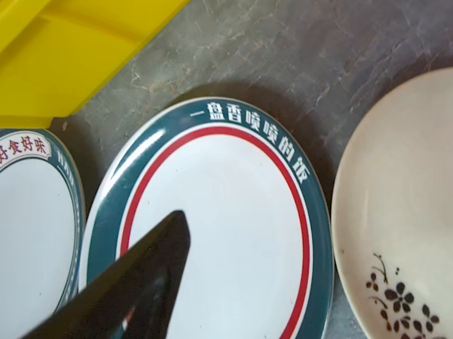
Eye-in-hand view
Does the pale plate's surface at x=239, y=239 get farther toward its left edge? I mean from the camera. yes
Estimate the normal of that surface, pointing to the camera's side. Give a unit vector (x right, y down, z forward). (-0.61, 0.05, -0.79)
